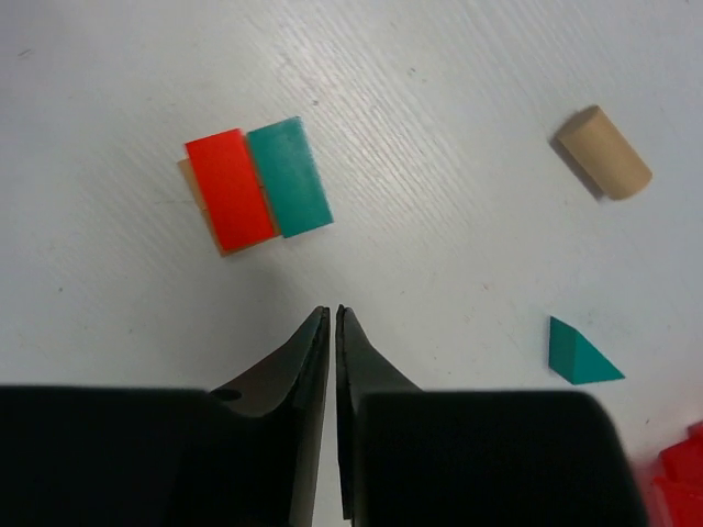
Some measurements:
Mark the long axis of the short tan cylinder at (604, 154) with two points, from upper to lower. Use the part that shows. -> (572, 117) and (636, 193)
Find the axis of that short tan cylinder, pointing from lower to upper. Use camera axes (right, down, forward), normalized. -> x=-0.72, y=-0.68, z=-0.17
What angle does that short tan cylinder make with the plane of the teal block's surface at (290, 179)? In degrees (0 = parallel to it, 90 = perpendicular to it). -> 4°.
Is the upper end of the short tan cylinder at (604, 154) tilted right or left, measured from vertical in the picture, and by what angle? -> Left by 40°.
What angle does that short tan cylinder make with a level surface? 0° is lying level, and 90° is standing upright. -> 3°.
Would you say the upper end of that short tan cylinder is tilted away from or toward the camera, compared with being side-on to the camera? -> Toward.
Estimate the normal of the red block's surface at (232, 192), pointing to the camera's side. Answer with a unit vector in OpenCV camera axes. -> x=0.10, y=0.21, z=-0.97
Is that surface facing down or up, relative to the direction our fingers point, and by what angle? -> Up by 38°.
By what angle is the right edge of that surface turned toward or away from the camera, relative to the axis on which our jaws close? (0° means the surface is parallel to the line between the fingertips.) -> Away by 6°.
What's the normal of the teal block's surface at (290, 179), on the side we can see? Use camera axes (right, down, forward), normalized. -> x=0.14, y=0.20, z=-0.97
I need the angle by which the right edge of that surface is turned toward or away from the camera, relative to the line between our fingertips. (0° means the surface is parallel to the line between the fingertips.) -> Away by 8°.
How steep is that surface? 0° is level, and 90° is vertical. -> 1°.
